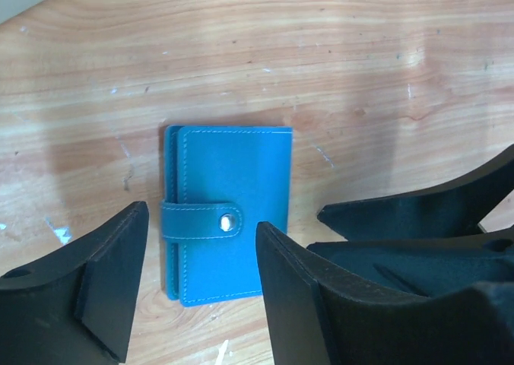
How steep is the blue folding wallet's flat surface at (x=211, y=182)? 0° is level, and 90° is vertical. 3 degrees
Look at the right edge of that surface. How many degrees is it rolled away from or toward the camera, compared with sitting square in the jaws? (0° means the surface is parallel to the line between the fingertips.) away from the camera by 20 degrees
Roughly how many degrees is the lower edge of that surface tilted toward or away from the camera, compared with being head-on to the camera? away from the camera by 6 degrees
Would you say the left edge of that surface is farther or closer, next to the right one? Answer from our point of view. closer
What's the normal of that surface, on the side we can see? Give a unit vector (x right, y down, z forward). x=0.49, y=0.10, z=-0.87
